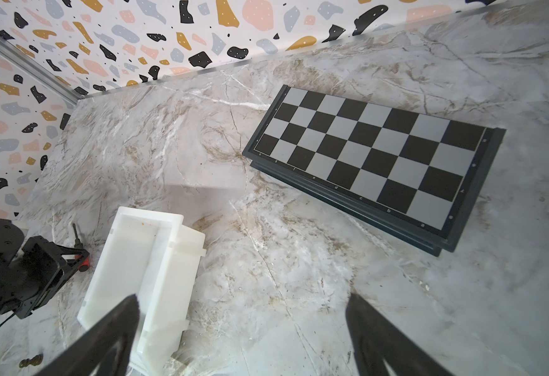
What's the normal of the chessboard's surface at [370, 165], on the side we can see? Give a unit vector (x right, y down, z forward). [-0.26, -0.37, -0.89]
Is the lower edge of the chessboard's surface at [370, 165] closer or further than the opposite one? closer
